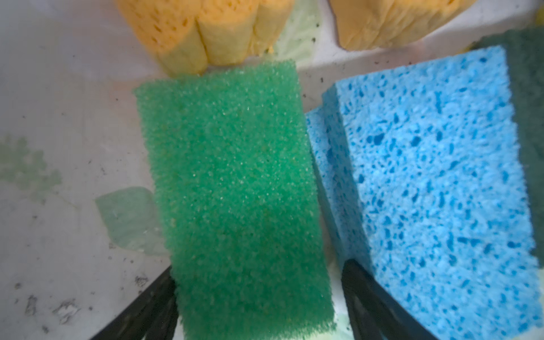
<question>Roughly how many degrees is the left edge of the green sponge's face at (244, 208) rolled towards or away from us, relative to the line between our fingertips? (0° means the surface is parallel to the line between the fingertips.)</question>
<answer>5 degrees towards</answer>
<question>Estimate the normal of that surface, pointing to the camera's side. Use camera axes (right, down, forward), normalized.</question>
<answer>(0.13, 0.05, -0.99)</answer>
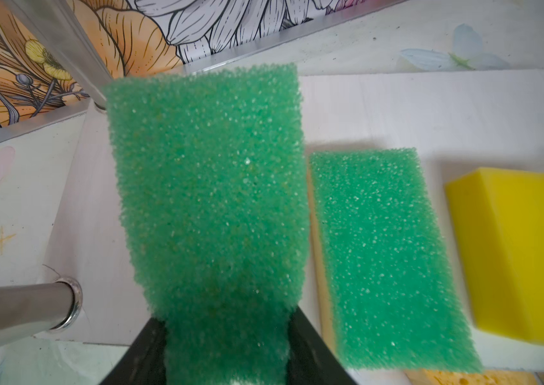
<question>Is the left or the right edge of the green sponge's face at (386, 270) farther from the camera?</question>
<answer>Right</answer>
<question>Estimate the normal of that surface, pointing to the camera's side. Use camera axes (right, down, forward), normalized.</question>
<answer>(0.12, -0.32, -0.94)</answer>
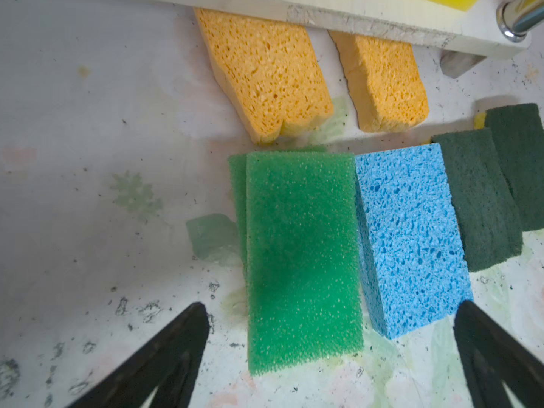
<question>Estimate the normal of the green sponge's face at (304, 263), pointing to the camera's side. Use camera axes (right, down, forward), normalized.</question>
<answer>(0.06, -0.04, -1.00)</answer>
